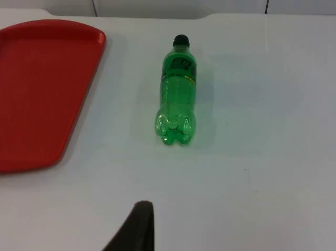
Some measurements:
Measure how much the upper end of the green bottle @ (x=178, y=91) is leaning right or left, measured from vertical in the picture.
right by 2 deg
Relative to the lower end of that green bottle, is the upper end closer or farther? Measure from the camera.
farther
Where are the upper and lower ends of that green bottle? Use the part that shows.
(x=180, y=34) and (x=176, y=144)
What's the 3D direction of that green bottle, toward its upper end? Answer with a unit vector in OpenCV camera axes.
x=0.05, y=-0.81, z=0.59
